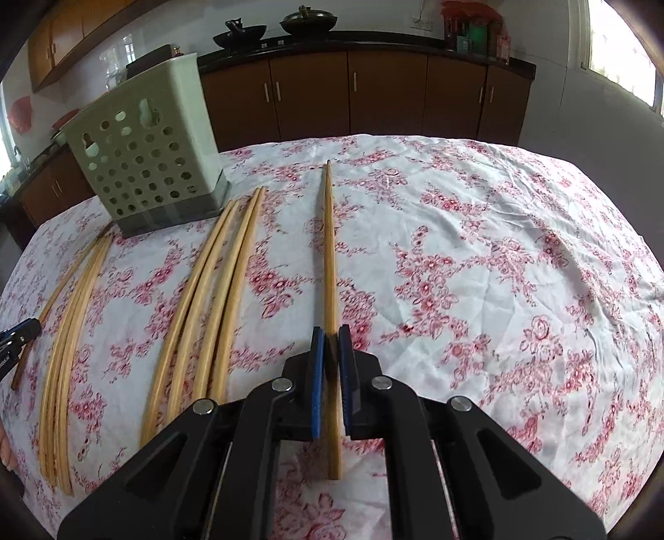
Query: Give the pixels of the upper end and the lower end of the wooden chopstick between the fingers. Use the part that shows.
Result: (327, 160) and (334, 479)
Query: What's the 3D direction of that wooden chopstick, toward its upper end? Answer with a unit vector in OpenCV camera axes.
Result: (-0.02, -0.77, 0.64)
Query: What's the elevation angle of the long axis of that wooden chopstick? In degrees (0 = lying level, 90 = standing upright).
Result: 0 deg.
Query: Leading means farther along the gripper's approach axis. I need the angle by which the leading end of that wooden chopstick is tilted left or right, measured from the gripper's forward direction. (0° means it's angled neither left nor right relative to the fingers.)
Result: Left by 1 deg.
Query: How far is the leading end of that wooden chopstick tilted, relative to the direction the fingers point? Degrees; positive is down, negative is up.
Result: -36
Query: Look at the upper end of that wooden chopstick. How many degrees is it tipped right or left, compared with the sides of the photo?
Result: Left by 1 deg.
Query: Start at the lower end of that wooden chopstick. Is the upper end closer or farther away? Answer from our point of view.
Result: Farther away.
